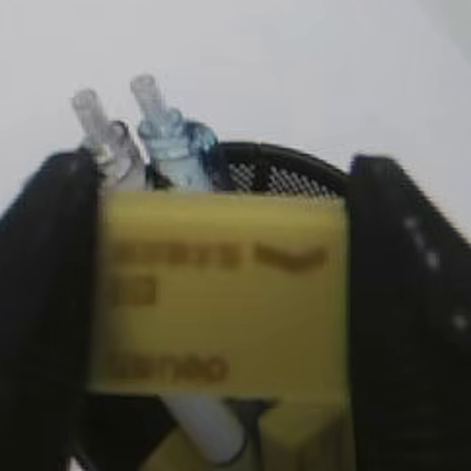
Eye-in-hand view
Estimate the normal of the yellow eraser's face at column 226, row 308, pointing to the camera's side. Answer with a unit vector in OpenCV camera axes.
x=-0.03, y=0.21, z=-0.98
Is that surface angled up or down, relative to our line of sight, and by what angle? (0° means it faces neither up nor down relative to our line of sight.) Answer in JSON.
{"direction": "down", "degrees": 16}
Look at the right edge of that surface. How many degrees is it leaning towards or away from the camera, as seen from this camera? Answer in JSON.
{"direction": "towards", "degrees": 2}
